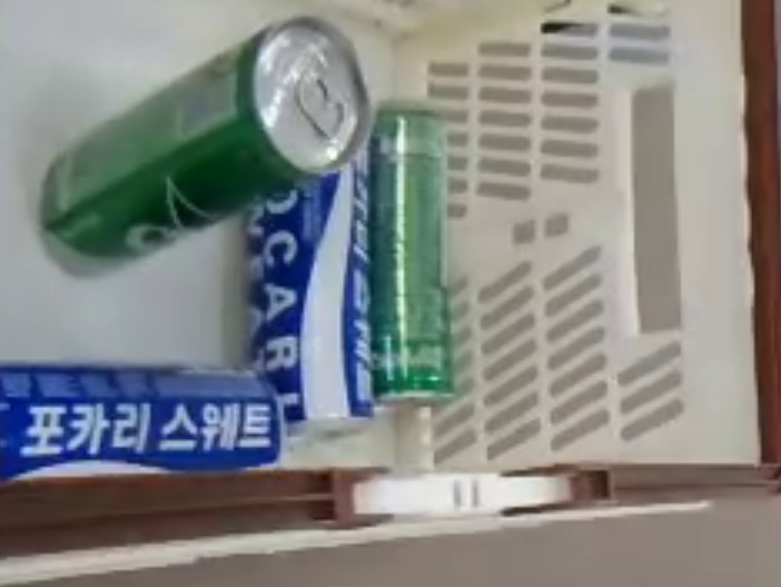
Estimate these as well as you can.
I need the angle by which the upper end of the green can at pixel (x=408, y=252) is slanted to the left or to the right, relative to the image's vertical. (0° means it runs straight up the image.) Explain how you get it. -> Ends: upper (x=408, y=104); lower (x=414, y=401)
Result: left by 1°
